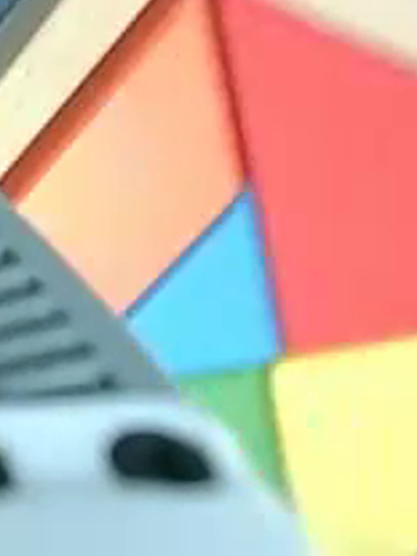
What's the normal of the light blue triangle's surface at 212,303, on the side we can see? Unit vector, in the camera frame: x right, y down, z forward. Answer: (0.23, 0.69, -0.69)
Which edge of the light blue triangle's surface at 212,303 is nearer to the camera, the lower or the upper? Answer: The upper edge.
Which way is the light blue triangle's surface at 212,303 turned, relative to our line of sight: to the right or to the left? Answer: Right.
